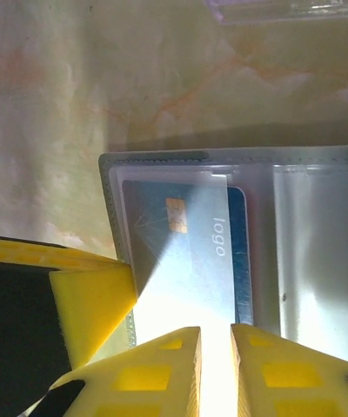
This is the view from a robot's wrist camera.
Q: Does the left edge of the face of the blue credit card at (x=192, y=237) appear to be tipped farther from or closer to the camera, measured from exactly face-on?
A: farther
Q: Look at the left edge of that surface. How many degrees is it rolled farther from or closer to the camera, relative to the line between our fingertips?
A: farther by 35°
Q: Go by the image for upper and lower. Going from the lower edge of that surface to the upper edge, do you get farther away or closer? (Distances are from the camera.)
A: closer
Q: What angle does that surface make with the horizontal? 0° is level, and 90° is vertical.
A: 1°
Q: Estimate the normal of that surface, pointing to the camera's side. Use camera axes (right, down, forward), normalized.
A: x=-0.66, y=0.22, z=-0.72
